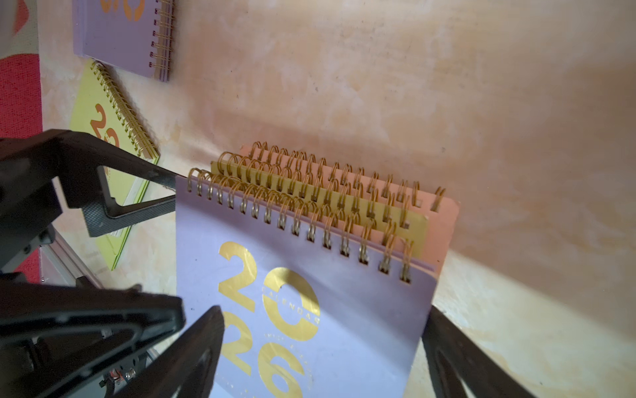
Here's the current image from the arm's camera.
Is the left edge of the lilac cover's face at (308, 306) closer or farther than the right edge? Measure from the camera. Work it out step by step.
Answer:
Normal (right, down, forward): [-0.46, 0.19, -0.87]
Result: farther
